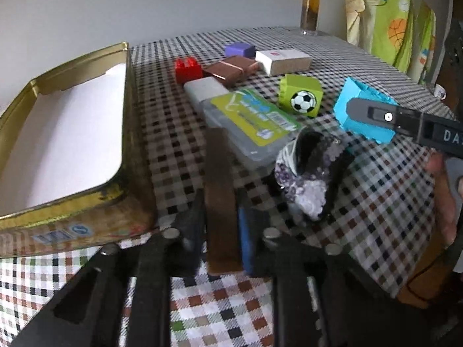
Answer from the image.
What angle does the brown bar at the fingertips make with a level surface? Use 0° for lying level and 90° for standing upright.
0 degrees

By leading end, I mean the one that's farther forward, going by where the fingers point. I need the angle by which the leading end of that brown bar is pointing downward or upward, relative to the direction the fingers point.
29 degrees up

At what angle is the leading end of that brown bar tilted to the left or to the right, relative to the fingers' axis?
3 degrees left

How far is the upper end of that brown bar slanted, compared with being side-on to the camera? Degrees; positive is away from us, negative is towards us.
34

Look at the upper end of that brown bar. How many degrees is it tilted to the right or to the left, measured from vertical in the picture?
3 degrees left

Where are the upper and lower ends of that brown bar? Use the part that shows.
(216, 128) and (225, 274)

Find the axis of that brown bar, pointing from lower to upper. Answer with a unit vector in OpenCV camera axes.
(-0.08, -0.79, 0.60)

